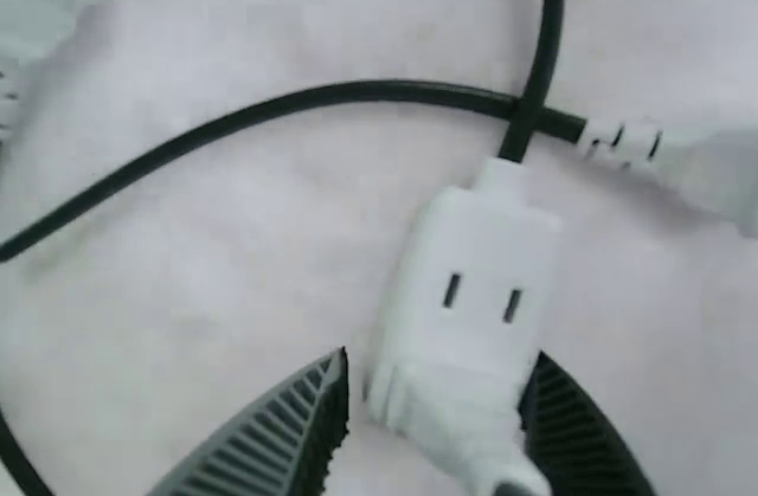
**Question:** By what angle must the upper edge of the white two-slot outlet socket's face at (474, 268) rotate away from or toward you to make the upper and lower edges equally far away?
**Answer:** Turn it 7° away from me

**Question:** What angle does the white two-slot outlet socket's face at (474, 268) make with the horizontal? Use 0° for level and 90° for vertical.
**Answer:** 7°

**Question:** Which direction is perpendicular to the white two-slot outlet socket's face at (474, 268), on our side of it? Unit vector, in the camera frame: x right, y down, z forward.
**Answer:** [-0.03, 0.08, -1.00]

